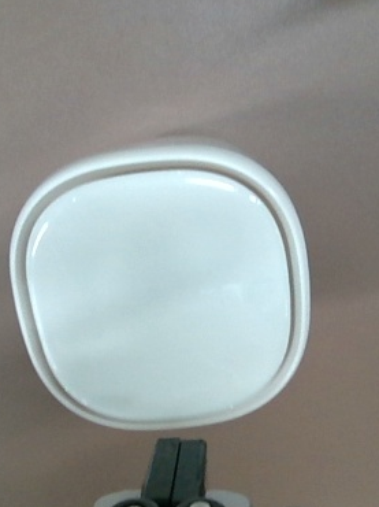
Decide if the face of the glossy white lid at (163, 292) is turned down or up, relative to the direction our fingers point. Down
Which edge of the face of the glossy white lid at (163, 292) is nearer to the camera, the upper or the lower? Upper
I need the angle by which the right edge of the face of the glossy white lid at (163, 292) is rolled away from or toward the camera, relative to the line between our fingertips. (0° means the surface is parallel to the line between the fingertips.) 4° away
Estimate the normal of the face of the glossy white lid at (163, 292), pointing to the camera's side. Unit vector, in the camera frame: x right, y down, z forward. (0.01, 0.37, -0.93)
